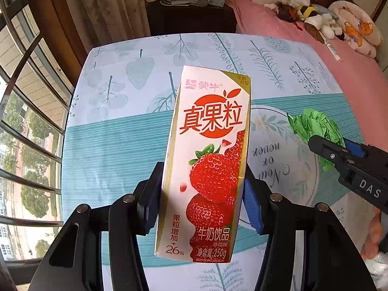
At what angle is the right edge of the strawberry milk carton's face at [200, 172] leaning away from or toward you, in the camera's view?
3 degrees away
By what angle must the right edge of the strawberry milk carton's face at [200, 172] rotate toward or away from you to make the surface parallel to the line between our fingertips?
Turn it 2 degrees toward me
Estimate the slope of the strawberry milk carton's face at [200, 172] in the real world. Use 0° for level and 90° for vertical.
11 degrees
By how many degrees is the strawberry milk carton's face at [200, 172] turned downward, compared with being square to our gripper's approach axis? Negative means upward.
-30
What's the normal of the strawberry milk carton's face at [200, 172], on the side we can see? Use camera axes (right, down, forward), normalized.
(0.01, -0.15, -0.99)
